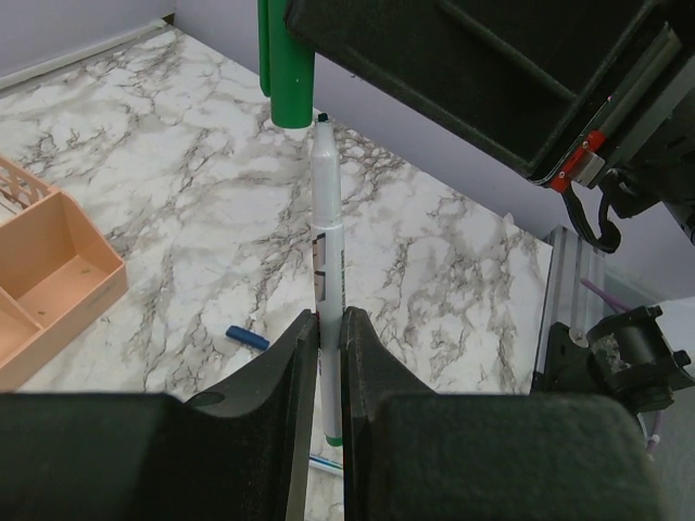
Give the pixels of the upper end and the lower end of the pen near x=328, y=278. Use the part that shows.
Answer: x=325, y=114 and x=331, y=445
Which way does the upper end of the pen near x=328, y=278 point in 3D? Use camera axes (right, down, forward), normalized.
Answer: x=0.00, y=-0.92, z=-0.40
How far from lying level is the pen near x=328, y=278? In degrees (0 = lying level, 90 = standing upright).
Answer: 57°
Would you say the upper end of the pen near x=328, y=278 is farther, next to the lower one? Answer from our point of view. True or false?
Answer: False
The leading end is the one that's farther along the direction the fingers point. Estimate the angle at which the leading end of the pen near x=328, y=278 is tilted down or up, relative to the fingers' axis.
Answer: Up by 64°
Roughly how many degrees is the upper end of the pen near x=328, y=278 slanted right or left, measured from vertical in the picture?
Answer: Left by 1°
